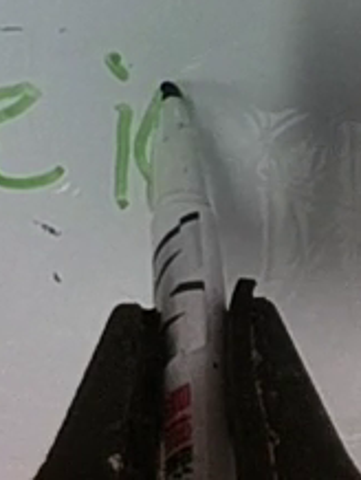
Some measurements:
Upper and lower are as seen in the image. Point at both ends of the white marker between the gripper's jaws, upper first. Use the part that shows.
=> (178,82) and (201,479)
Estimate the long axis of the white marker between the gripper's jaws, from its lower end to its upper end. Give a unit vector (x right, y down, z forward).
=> (-0.02, -0.56, 0.83)
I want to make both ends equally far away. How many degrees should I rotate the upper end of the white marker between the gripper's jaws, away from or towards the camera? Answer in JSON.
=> {"turn": "towards", "degrees": 58}
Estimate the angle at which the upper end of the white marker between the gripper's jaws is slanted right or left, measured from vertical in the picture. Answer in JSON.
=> {"direction": "left", "degrees": 3}
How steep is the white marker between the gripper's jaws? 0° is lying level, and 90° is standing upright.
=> 36°
